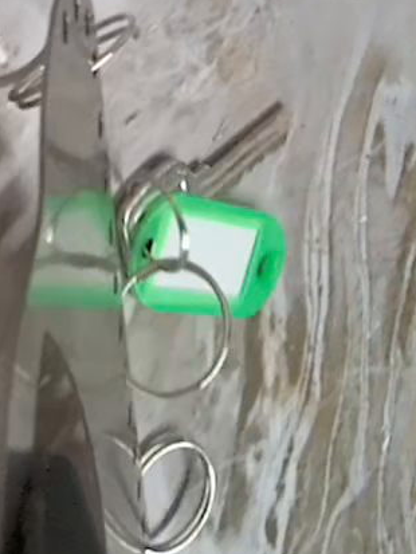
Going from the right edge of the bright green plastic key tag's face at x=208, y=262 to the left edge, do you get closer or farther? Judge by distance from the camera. closer
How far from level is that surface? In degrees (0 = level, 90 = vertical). 8 deg
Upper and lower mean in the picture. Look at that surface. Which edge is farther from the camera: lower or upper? lower
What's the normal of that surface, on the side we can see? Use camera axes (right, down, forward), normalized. [0.65, 0.43, -0.62]
